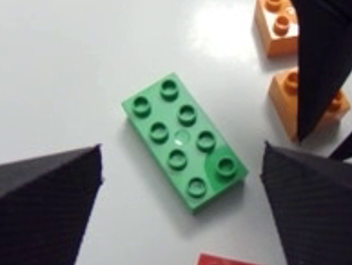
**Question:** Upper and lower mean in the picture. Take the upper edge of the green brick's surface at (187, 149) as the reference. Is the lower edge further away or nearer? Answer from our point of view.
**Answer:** Nearer.

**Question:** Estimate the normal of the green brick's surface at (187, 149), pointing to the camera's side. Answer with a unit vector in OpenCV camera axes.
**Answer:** (-0.02, -0.34, -0.94)

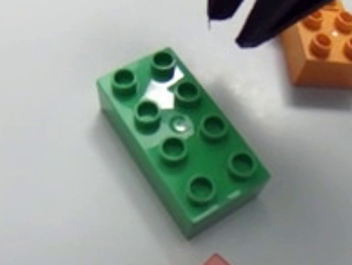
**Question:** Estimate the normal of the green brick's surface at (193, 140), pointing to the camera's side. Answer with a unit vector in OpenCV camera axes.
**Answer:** (0.08, -0.49, -0.87)

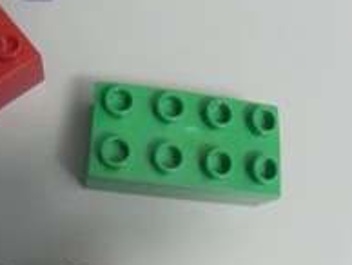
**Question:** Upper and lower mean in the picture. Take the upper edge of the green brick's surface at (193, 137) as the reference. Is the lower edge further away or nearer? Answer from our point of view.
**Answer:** Nearer.

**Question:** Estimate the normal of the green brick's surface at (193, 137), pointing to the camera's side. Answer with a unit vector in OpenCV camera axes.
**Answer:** (0.24, -0.31, -0.92)

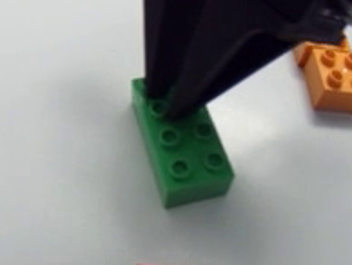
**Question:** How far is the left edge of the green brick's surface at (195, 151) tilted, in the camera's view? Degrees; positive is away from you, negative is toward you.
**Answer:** -8

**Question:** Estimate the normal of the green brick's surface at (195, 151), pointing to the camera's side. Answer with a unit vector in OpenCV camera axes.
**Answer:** (0.08, -0.47, -0.88)

